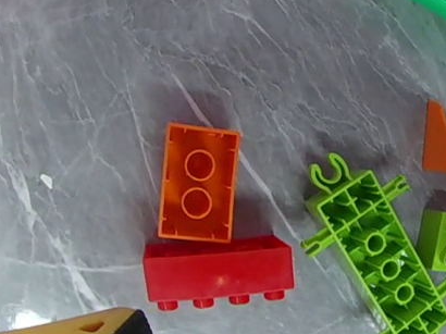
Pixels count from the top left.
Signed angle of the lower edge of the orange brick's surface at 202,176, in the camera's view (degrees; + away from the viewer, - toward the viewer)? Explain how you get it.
Normal (right, down, forward): (0.14, 0.03, -0.99)
Result: 3
